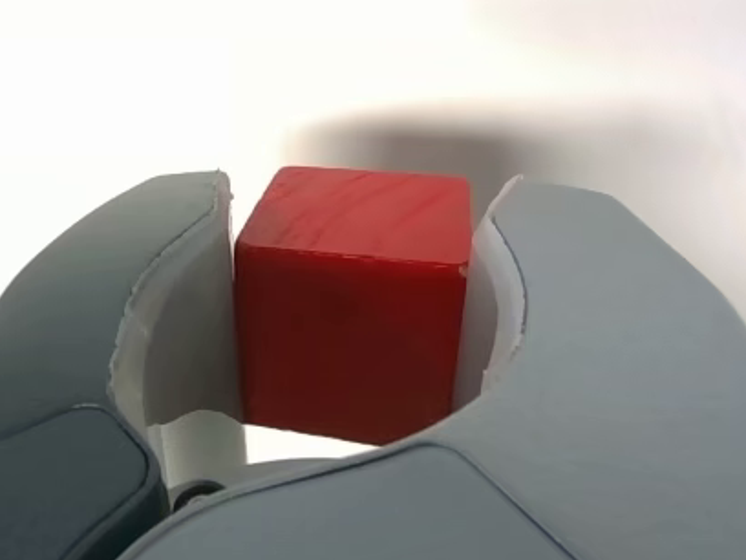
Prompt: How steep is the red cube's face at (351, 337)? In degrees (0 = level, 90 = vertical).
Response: 2°.

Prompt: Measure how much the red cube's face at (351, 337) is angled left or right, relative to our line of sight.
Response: Left by 10°.

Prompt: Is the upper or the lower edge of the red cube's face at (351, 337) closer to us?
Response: The upper edge.

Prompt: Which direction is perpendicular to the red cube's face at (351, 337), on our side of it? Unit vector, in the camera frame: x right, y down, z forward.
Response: x=-0.12, y=0.46, z=-0.88

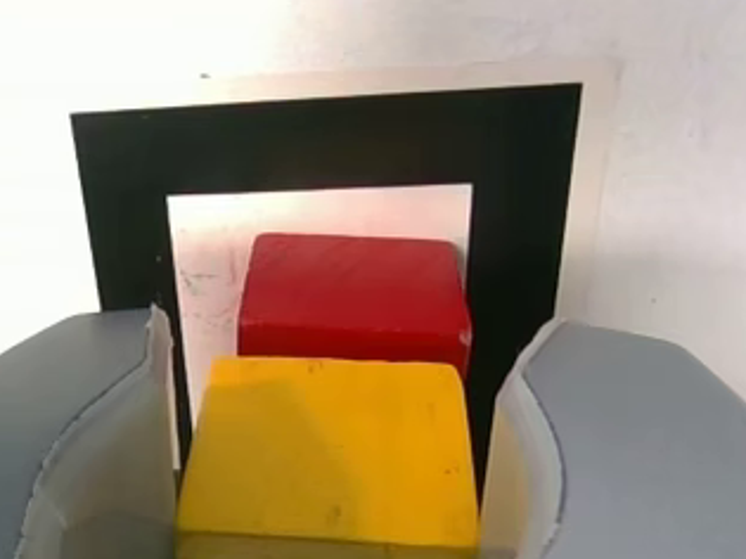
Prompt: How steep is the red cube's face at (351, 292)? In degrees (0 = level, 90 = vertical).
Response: 88°.

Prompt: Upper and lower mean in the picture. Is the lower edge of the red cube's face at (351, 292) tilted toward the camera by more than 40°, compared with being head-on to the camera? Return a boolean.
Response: True

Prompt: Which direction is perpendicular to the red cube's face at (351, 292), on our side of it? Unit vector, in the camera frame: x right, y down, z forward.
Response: x=0.07, y=-0.89, z=-0.46

